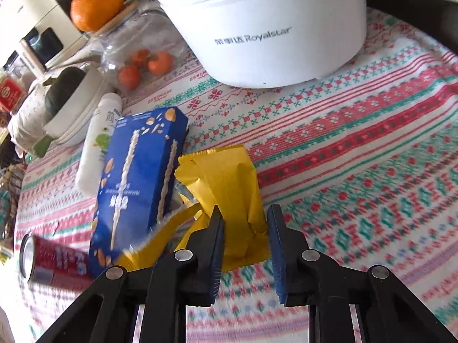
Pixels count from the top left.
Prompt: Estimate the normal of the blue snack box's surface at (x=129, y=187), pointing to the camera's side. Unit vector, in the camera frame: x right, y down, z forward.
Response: (-0.31, -0.34, -0.89)

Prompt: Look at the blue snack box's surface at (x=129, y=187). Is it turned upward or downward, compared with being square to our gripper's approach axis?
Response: up

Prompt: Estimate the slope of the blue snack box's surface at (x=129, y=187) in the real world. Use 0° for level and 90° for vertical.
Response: 7°

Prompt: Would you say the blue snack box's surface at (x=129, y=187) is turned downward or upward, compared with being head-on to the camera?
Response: up

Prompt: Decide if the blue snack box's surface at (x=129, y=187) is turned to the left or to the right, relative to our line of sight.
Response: left

